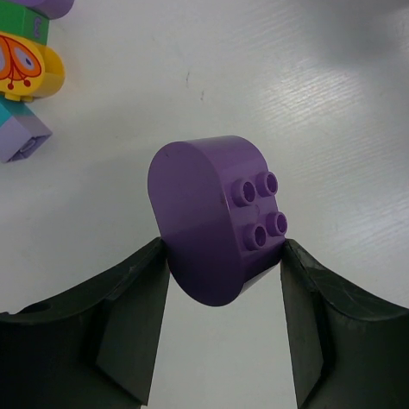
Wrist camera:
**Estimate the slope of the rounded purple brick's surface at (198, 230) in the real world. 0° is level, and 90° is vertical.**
34°

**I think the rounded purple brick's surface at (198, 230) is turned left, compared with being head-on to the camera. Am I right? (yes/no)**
yes

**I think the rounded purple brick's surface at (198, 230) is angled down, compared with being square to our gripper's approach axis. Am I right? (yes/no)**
no

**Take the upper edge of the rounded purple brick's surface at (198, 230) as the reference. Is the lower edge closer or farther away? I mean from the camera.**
farther away

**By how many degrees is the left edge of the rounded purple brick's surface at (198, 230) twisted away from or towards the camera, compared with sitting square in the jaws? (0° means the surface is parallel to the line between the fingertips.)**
32° away from the camera

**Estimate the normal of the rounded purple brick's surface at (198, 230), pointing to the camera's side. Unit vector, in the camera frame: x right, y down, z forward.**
(-0.60, 0.27, -0.75)

